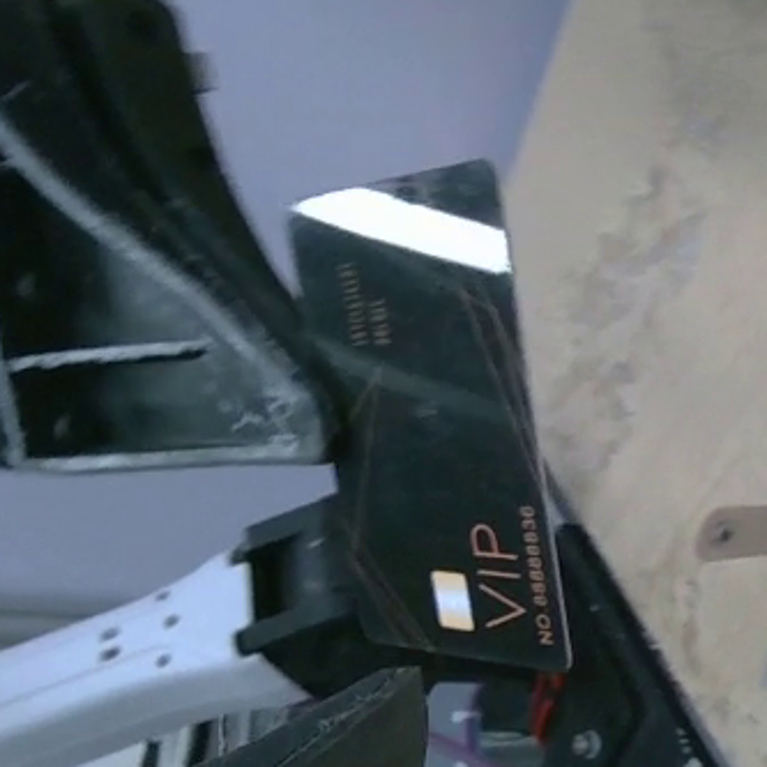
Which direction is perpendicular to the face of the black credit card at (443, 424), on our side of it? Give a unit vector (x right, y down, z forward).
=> (-0.69, 0.15, -0.71)
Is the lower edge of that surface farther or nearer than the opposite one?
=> Farther.
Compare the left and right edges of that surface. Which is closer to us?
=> Right.
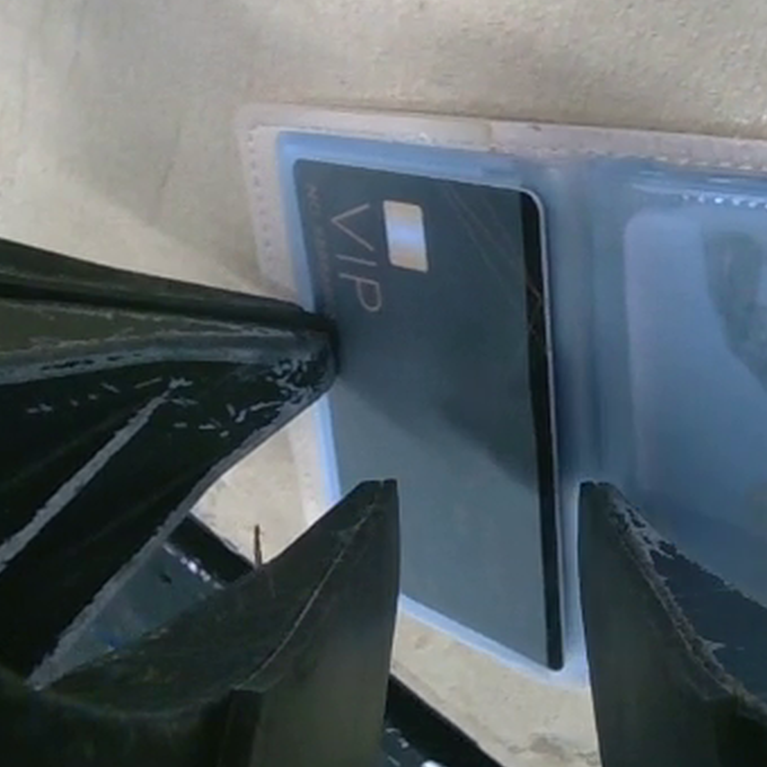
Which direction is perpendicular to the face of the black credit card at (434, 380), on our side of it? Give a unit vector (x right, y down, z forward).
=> (-0.68, 0.39, -0.62)
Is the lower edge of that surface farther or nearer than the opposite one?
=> Farther.
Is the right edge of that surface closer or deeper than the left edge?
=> Closer.
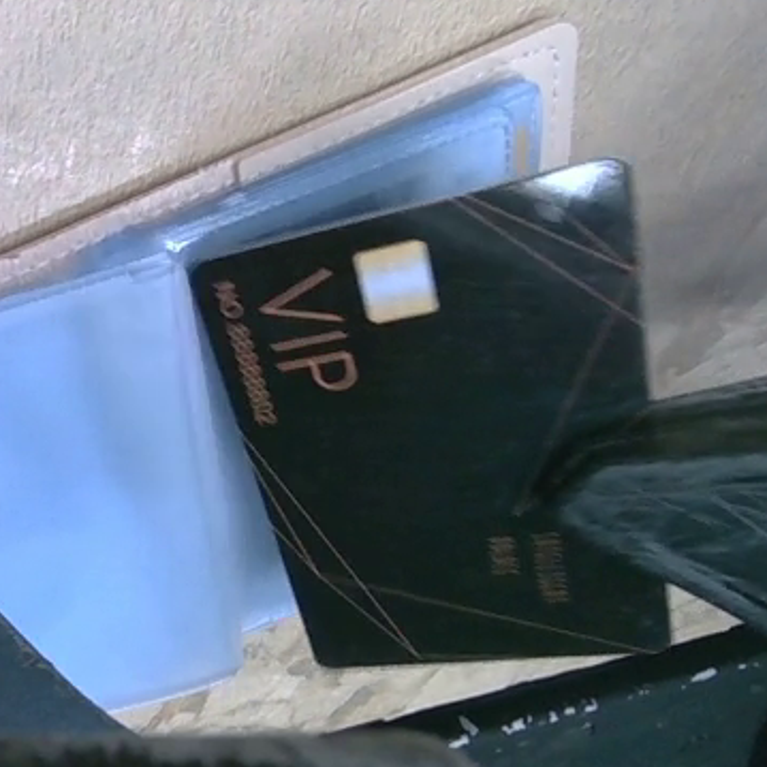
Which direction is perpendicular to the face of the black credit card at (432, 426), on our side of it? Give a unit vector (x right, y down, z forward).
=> (0.03, 0.49, -0.87)
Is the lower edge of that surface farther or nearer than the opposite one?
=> Farther.
